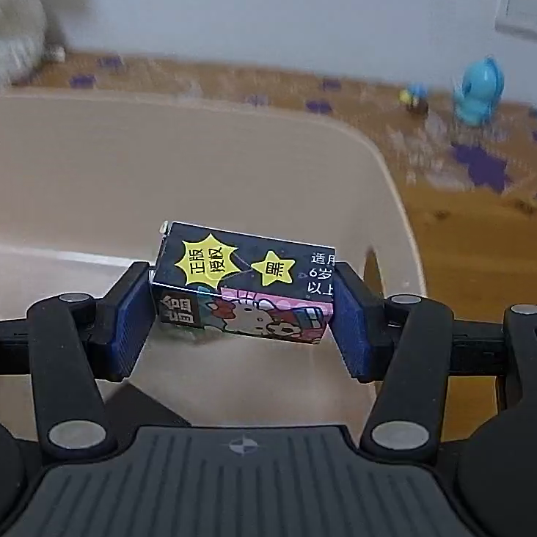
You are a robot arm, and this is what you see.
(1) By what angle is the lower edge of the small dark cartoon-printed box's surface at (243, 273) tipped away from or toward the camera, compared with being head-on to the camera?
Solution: 30° toward
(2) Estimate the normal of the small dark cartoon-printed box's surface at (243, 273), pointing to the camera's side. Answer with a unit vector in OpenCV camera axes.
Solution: x=0.11, y=-0.51, z=-0.85
